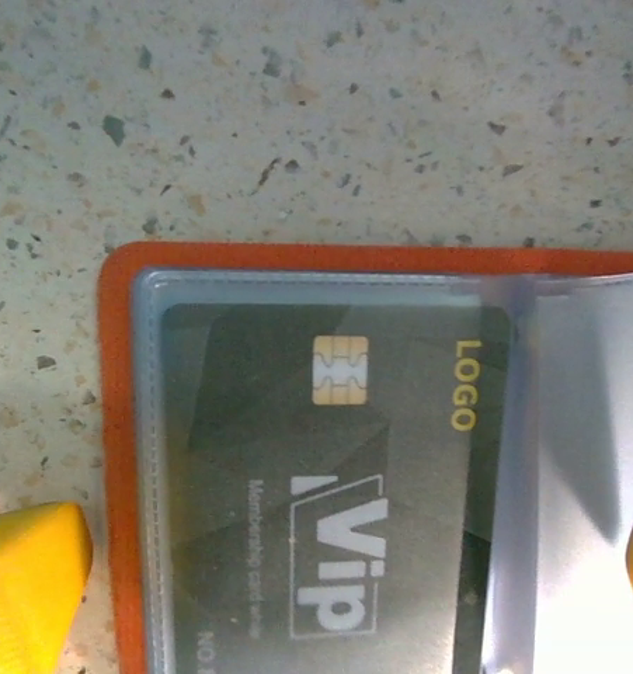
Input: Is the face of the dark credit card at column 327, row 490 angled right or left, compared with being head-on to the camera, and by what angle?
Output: right by 4 degrees
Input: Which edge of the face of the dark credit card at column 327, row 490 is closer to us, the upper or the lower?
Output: the upper edge
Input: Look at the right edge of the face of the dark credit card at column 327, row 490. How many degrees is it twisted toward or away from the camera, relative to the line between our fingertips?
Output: away from the camera by 7 degrees
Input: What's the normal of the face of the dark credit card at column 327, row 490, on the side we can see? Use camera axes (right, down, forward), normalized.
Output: x=0.05, y=0.15, z=-0.99
